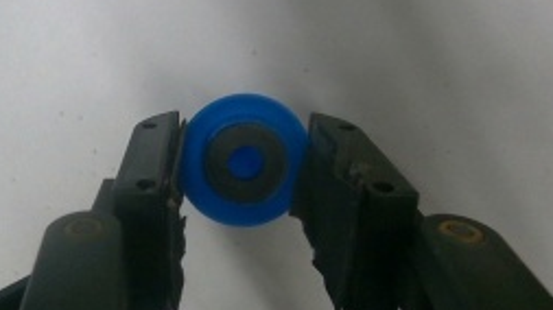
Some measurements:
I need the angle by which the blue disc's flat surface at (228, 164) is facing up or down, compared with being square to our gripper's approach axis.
2 deg up
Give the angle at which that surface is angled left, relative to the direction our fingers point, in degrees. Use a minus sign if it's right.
0
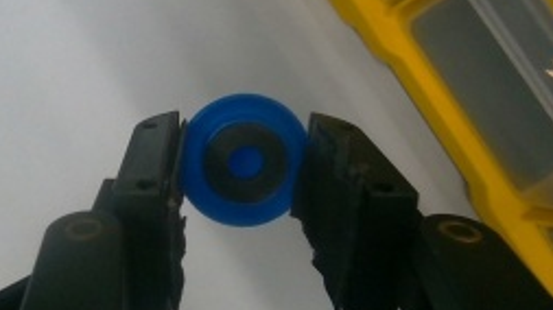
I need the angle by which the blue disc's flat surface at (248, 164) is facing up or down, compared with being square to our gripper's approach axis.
4 deg down
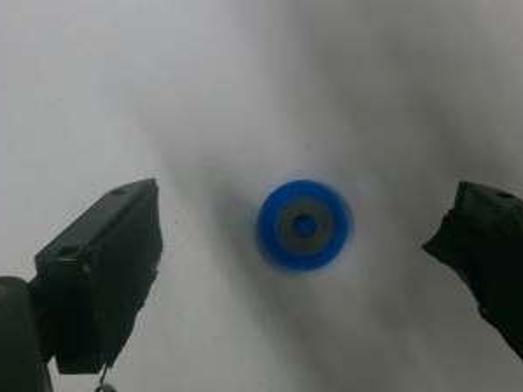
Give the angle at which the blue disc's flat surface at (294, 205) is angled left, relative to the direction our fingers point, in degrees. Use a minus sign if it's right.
2
